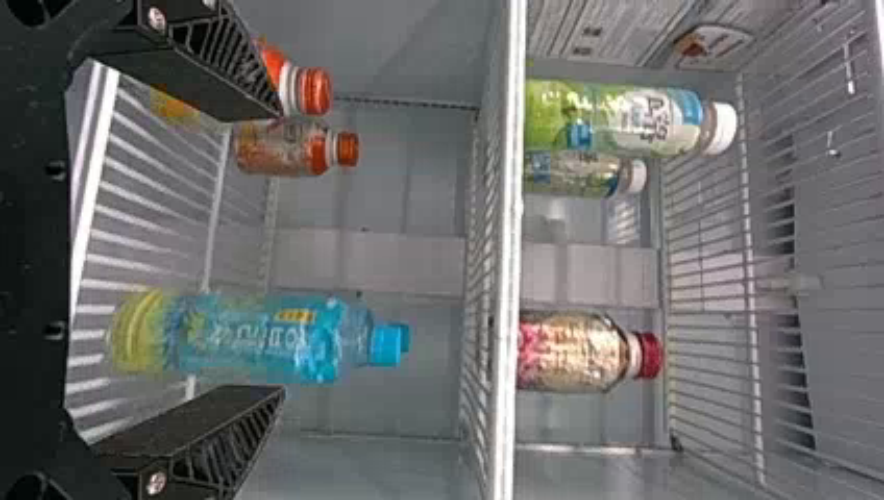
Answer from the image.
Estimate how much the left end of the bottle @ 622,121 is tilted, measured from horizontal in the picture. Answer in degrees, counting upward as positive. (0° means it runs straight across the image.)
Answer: 5
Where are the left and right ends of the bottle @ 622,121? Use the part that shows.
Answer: 522,112 and 736,131
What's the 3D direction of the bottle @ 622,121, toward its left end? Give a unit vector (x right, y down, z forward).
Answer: [-1.00, -0.08, -0.01]
